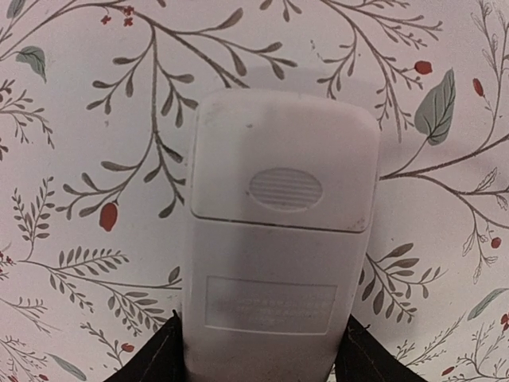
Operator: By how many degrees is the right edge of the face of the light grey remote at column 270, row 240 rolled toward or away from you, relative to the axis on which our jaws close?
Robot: 0 degrees.
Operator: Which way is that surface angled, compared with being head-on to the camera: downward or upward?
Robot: Downward.
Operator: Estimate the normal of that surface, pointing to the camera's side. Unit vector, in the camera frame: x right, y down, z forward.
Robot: (-0.01, 0.14, -0.99)
